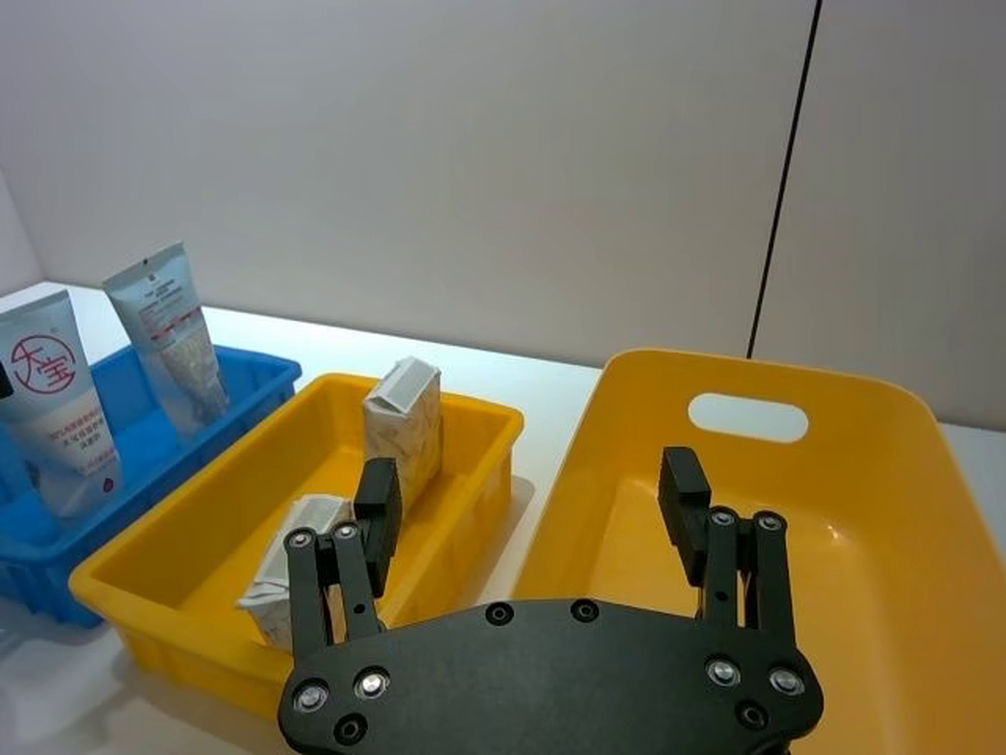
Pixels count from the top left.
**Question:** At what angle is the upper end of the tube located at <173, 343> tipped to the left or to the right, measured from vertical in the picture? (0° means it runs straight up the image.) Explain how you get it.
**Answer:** Ends: upper <138, 249>; lower <207, 431>
Result: 21° left

